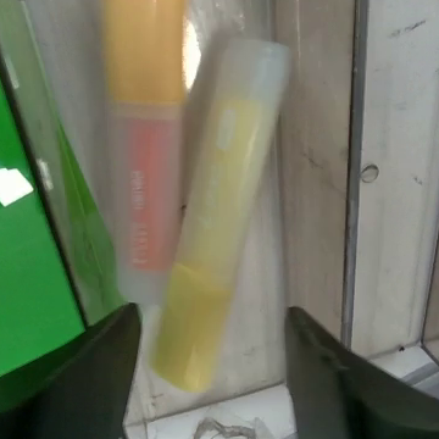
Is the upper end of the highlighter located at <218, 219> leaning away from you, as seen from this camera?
No.
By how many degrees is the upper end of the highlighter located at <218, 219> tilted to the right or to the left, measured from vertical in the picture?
14 degrees to the right.
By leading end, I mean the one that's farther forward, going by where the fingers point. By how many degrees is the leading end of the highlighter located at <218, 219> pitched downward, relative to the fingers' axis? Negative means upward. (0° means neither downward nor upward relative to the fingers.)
-59
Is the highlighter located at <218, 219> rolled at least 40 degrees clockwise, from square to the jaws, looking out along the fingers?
No.
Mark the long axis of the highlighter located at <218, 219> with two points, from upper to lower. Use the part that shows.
<261, 40> and <178, 388>
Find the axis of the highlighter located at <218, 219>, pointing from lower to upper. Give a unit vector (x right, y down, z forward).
[0.23, -0.94, -0.26]
